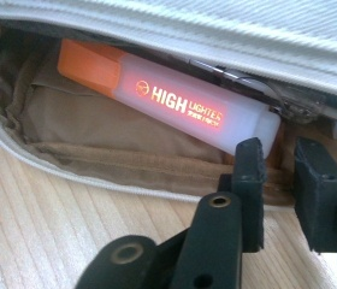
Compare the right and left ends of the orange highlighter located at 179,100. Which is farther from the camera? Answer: left
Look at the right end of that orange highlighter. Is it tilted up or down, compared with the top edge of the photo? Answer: down
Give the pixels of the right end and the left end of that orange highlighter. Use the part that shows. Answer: 274,138 and 58,51
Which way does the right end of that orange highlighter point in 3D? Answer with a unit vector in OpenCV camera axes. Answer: (0.82, 0.38, -0.43)
